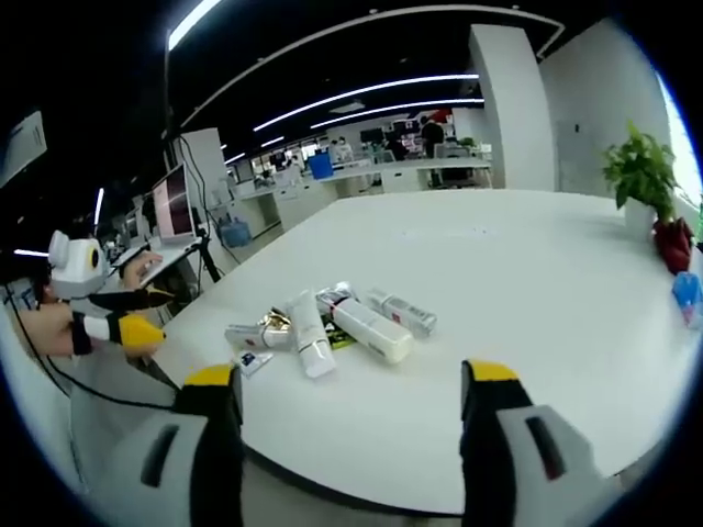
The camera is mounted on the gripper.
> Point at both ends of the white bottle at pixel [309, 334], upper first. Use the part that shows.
[298, 292] and [321, 376]
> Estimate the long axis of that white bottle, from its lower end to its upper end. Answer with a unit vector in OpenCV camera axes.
(-0.31, -0.39, 0.87)
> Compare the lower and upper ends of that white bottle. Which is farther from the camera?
the upper end
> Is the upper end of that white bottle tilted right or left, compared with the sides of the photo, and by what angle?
left by 15 degrees
